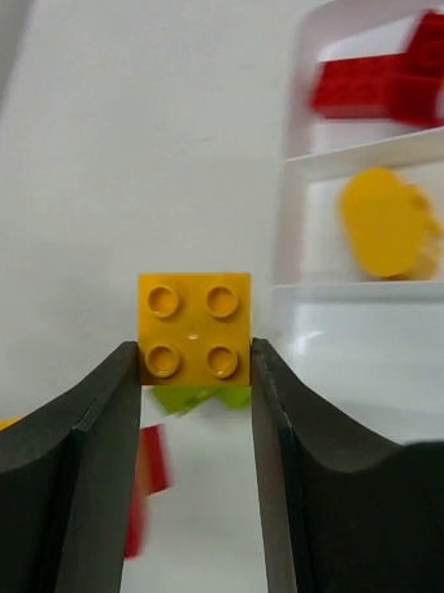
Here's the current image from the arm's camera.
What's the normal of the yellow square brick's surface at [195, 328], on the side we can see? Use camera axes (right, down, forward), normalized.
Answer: (0.01, 0.01, -1.00)
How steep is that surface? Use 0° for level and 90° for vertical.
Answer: 42°
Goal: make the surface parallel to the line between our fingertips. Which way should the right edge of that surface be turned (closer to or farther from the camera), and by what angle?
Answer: turn it closer to the camera by 1°
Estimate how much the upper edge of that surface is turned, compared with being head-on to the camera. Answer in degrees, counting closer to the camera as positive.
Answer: 4
